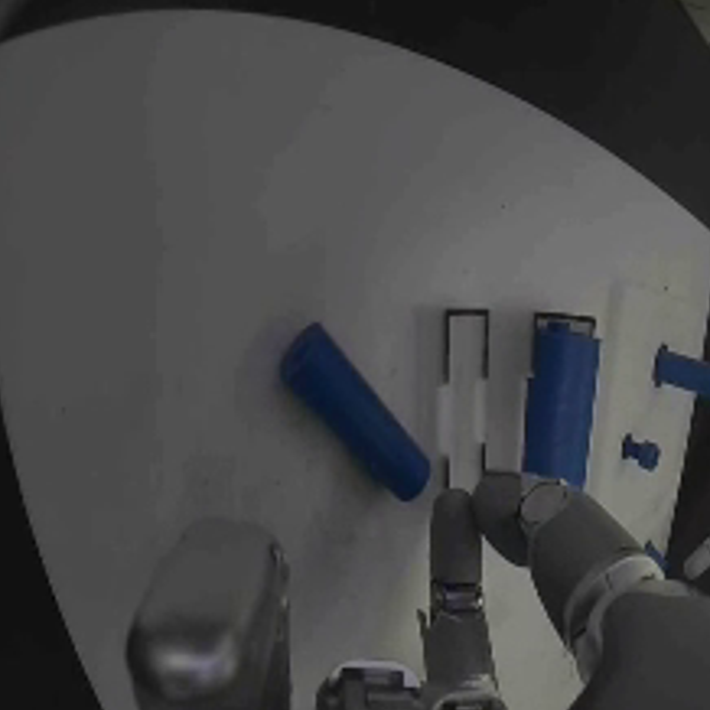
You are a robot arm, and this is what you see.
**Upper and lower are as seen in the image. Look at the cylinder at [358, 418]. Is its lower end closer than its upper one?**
Nope.

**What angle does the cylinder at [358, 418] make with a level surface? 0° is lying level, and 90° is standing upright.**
1 deg.

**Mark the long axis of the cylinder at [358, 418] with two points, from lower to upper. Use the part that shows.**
[422, 491] and [291, 342]

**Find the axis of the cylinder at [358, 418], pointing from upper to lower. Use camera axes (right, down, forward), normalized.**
(0.65, 0.66, 0.37)

